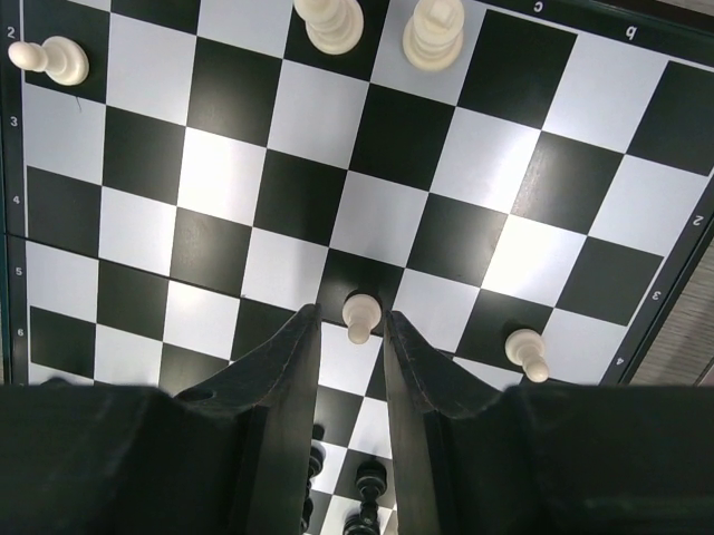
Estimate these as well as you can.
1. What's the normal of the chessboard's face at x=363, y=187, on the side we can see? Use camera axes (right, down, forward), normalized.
[-0.08, 0.34, -0.94]
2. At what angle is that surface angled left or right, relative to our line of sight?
4° left
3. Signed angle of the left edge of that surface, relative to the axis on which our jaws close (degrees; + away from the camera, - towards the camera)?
4
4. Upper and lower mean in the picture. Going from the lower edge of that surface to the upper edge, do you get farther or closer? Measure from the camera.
closer
